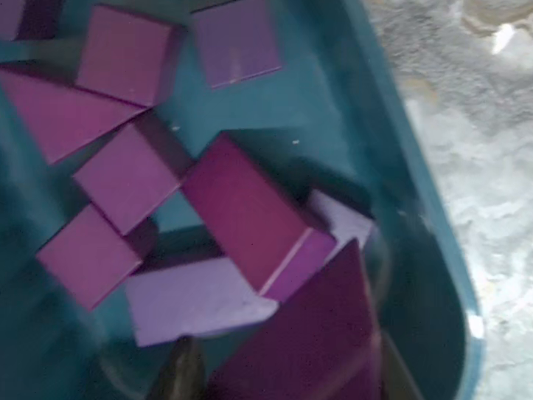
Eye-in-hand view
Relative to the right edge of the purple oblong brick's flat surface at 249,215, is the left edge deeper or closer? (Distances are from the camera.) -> Deeper
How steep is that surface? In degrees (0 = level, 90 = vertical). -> 36 degrees
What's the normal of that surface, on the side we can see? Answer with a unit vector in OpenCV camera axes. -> [-0.49, -0.09, -0.87]
